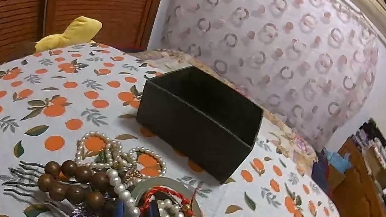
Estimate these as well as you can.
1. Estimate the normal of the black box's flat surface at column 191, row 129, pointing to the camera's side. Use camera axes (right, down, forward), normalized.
(-0.41, 0.32, -0.85)
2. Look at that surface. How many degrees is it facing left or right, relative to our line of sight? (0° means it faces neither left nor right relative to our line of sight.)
Left by 28°.
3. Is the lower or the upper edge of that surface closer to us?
The upper edge.
